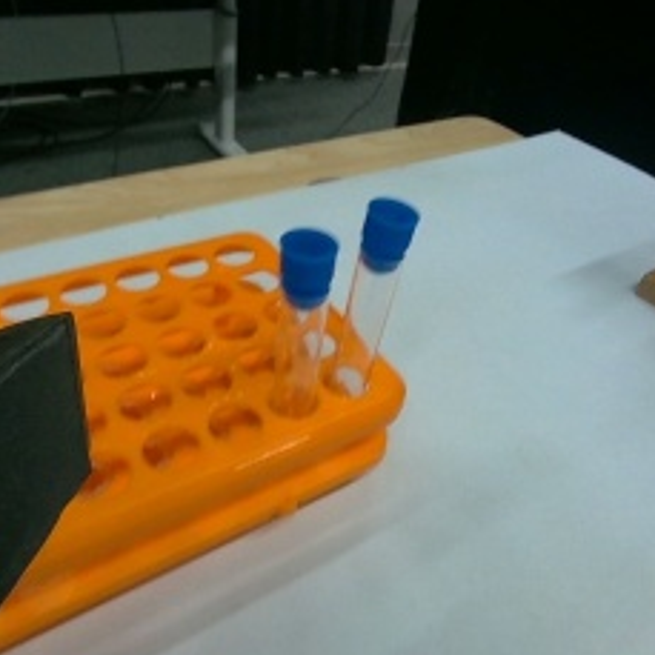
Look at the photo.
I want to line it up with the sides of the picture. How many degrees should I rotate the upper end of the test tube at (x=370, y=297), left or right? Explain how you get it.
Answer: Ends: upper (x=395, y=199); lower (x=344, y=394)
Result: Turn it 15 degrees left.
